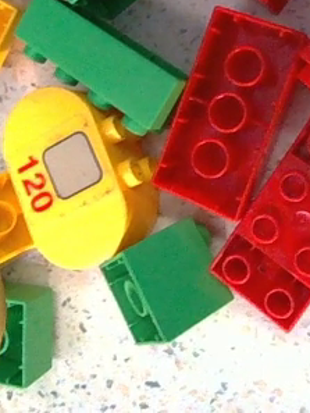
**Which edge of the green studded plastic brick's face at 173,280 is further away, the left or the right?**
Right.

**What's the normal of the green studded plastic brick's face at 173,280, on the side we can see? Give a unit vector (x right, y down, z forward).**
x=0.30, y=-0.23, z=-0.92

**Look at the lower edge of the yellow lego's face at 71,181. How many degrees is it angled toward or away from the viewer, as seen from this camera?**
5 degrees away.

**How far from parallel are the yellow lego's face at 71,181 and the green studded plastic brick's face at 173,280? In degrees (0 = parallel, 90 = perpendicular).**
44 degrees.

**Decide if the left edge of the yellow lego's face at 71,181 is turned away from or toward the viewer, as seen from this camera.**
Away.

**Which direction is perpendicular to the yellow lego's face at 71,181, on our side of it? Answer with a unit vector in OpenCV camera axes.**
x=-0.35, y=0.13, z=-0.93

